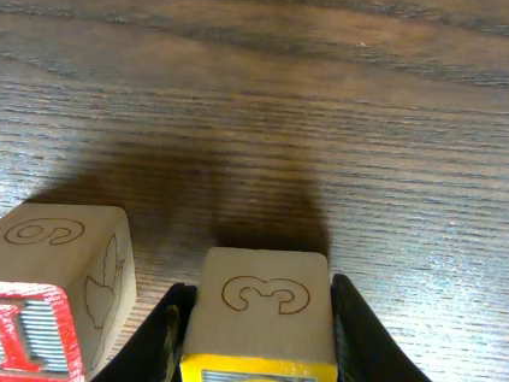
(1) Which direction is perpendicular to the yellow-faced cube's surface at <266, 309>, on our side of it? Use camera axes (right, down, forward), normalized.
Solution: x=0.00, y=-0.81, z=-0.59
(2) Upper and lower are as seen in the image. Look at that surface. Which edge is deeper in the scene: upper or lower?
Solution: the upper edge
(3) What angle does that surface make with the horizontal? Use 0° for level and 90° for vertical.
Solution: 80 degrees
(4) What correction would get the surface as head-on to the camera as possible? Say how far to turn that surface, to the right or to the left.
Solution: turn it to the left by 1 degree
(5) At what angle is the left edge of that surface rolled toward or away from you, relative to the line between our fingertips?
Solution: away from me by 1 degree
